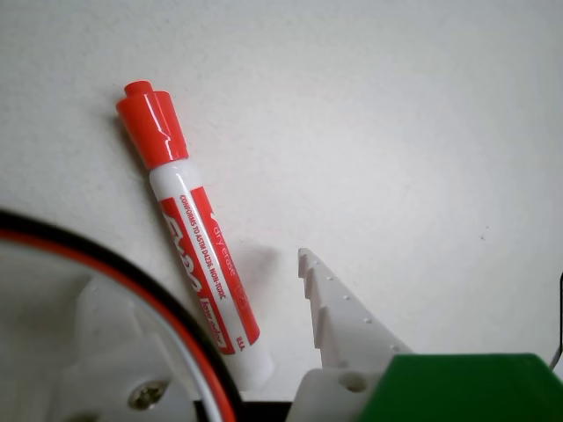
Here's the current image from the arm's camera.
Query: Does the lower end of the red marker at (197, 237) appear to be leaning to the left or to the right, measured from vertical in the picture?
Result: right
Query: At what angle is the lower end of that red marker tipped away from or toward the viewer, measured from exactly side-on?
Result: 8 degrees away
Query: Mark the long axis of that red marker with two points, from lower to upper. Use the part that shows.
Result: (256, 389) and (135, 81)
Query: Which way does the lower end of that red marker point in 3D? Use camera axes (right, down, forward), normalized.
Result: [0.33, 0.94, 0.13]
